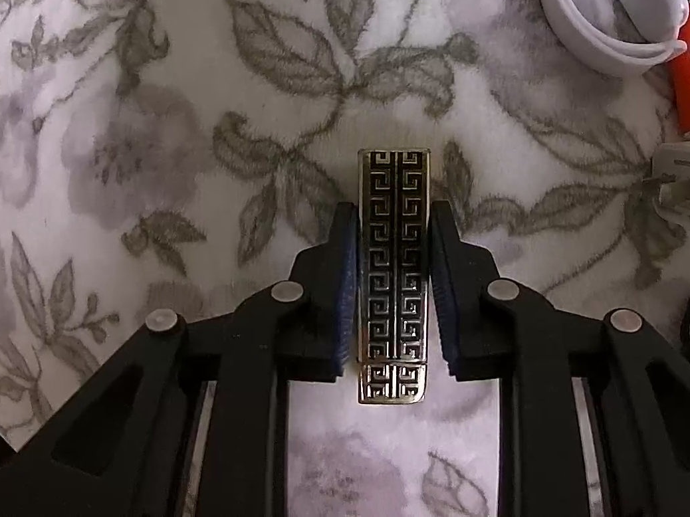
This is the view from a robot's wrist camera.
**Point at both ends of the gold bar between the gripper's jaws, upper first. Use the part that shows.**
(395, 149) and (388, 404)

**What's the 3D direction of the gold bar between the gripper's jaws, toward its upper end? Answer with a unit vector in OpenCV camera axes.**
x=0.03, y=-0.99, z=-0.15

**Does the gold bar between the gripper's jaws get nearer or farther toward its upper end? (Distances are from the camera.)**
Nearer.

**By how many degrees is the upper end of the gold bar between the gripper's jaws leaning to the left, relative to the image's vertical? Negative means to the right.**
-1

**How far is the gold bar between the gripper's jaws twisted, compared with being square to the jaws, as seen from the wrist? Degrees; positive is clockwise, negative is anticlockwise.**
1

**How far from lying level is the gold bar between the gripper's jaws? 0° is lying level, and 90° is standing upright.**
1°.

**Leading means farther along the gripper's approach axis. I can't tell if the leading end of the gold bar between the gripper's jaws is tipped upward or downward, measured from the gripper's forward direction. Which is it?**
Up.

